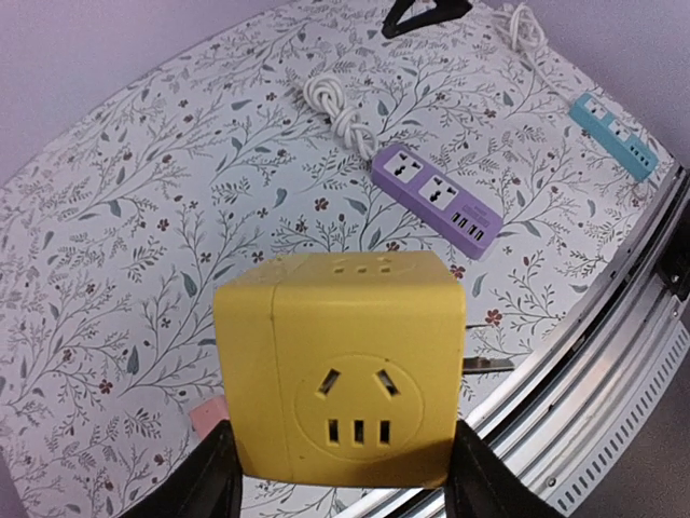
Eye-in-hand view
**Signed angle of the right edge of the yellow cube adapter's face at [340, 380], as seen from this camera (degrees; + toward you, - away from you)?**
7

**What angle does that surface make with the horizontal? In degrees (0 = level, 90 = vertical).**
30 deg.

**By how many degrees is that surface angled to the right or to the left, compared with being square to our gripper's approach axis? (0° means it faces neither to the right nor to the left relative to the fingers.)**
To the left by 6 deg.

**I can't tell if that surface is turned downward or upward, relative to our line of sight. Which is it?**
Downward.

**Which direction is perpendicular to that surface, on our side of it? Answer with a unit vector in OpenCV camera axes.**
(-0.09, 0.15, -0.98)

